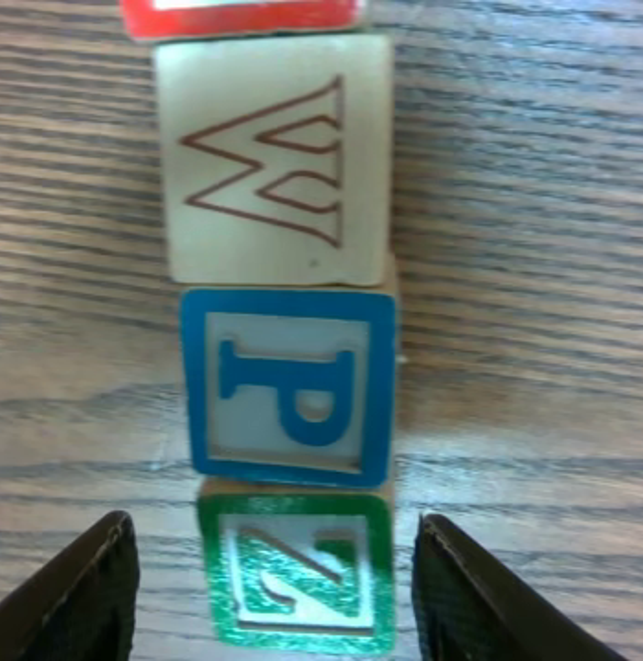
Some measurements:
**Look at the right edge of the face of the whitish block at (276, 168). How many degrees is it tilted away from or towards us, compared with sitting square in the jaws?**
8° towards us.

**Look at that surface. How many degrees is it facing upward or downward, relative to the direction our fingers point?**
6° upward.

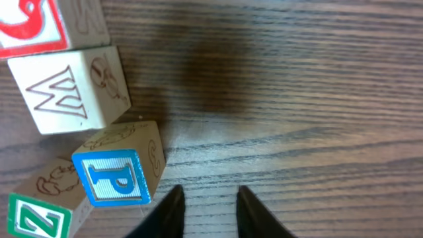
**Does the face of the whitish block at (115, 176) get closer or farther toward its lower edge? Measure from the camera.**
Farther.

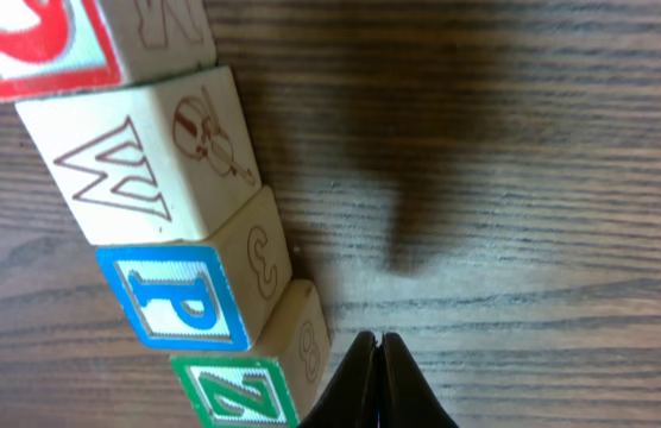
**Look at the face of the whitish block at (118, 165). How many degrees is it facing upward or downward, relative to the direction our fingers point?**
3° downward.

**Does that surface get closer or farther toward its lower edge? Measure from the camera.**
Farther.

